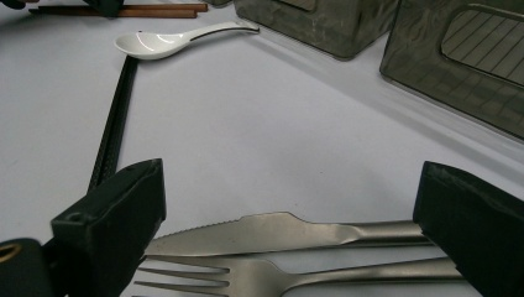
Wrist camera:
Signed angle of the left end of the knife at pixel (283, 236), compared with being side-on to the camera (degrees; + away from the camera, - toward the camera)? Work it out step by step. Ends: left (146, 239); right (428, 232)
Axis, right to left (right, down, forward): x=-0.99, y=0.06, z=0.12
Result: 4
